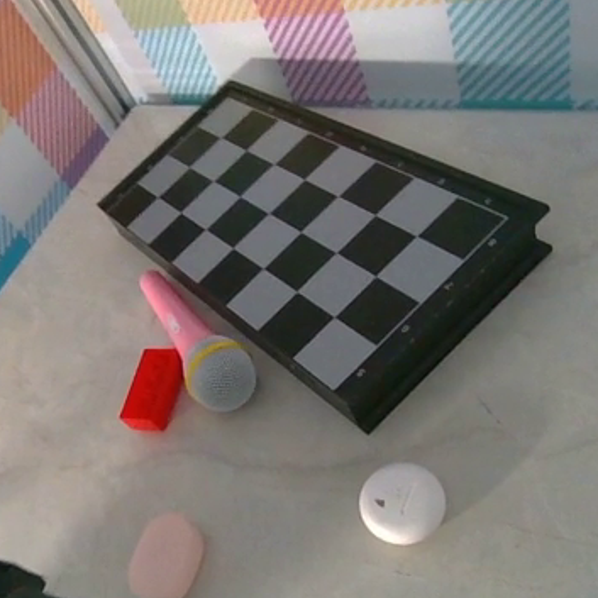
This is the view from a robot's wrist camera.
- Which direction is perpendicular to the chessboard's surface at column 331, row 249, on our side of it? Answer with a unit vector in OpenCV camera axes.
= [-0.33, -0.59, -0.74]
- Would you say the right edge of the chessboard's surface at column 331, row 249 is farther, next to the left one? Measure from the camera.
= nope
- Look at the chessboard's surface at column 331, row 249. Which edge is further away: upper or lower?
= the upper edge
